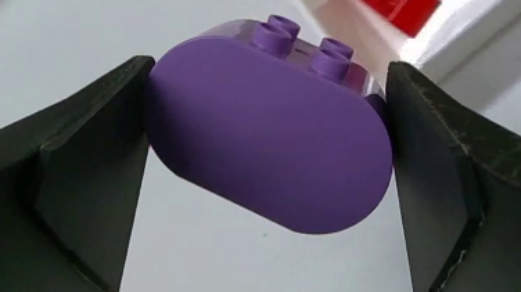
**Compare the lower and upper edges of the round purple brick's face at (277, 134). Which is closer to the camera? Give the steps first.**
Normal (right, down, forward): [-0.23, 0.34, -0.91]
Result: upper

